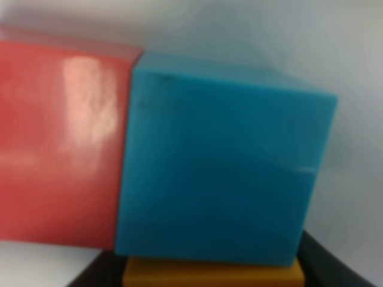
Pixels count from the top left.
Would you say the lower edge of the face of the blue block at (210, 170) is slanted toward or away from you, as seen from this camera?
Away from me
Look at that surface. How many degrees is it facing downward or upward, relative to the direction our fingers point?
5 degrees upward
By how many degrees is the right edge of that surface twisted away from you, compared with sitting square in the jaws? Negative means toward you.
-1
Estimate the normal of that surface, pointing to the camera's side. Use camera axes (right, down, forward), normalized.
[0.01, 0.31, -0.95]
